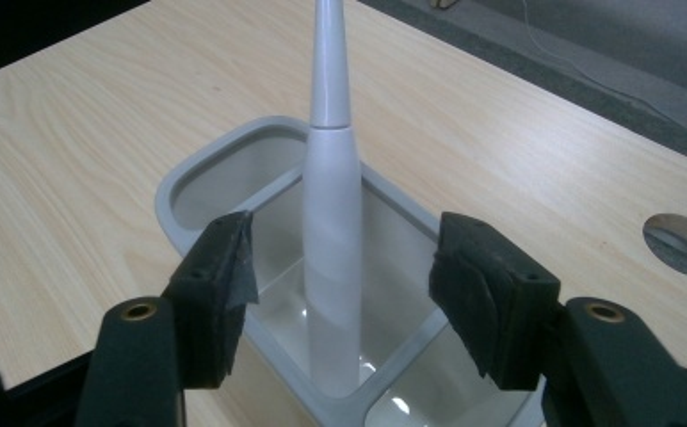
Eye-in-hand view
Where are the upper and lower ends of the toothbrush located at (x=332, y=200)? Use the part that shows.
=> (x=331, y=0) and (x=332, y=395)
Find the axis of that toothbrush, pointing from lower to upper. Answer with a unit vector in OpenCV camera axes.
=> [0.01, -0.96, -0.30]
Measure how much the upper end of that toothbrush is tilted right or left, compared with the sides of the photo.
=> 0°
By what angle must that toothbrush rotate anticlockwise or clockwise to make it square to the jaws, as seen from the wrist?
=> turn it 2° clockwise
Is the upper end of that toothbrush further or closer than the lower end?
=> closer
